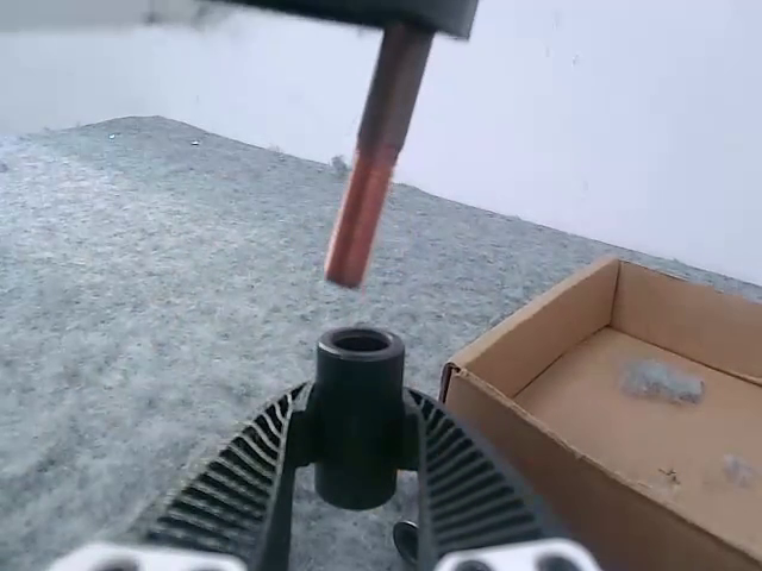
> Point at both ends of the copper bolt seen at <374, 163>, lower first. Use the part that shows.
<341, 286> and <410, 26>
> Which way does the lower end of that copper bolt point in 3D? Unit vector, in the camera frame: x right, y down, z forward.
[-0.27, 0.91, 0.30]
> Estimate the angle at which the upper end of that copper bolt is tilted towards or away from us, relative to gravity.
9° away from us
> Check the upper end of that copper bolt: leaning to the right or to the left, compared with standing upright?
to the right
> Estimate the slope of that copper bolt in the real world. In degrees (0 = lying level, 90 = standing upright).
75°
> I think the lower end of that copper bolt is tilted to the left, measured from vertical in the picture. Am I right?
yes
